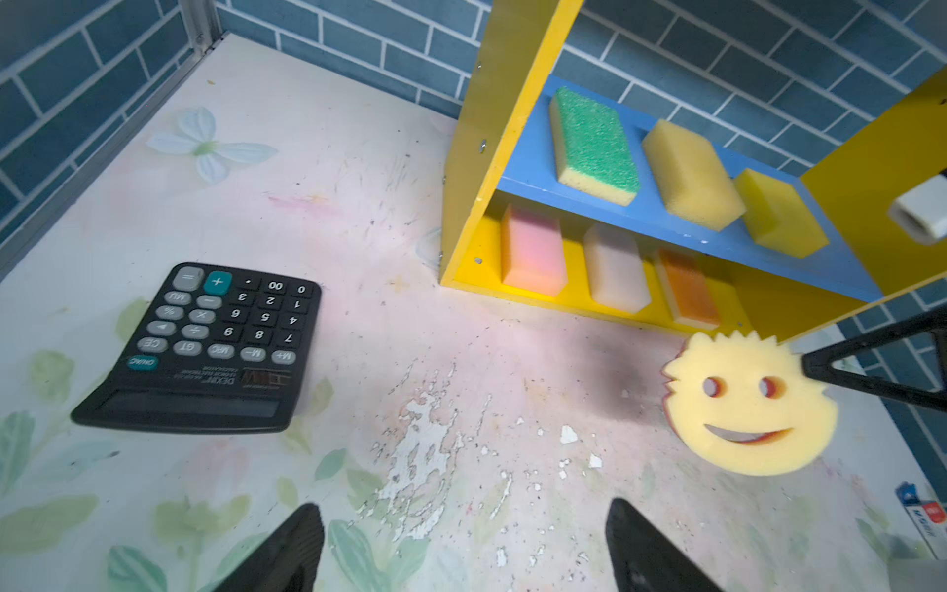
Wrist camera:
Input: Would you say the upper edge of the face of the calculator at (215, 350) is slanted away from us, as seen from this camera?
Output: yep
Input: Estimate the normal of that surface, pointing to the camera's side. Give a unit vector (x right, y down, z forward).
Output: (0.34, -0.65, -0.68)
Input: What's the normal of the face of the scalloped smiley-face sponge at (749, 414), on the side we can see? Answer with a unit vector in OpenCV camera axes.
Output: (-0.27, -0.13, -0.96)
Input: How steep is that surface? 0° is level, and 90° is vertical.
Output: 44°
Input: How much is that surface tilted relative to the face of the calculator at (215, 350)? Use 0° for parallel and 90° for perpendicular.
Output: 50°
